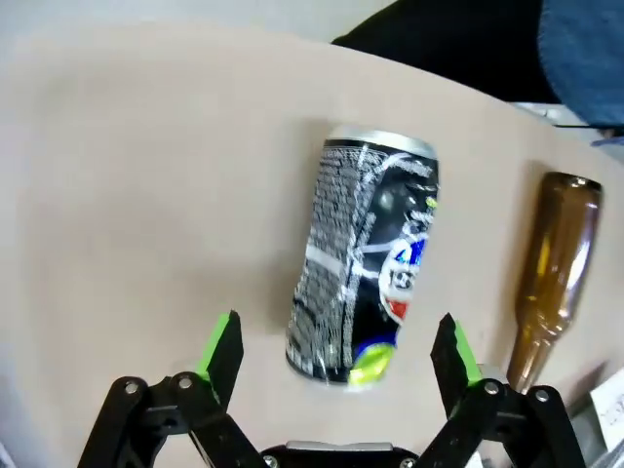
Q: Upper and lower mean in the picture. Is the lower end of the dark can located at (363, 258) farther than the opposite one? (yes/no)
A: Yes.
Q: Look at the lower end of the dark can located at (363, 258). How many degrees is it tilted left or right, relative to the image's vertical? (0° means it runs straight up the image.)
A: Left by 10°.
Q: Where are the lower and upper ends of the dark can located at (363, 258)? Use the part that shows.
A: (339, 385) and (382, 131)
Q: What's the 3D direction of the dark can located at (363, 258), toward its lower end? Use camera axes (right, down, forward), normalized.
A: [-0.13, 0.97, 0.18]
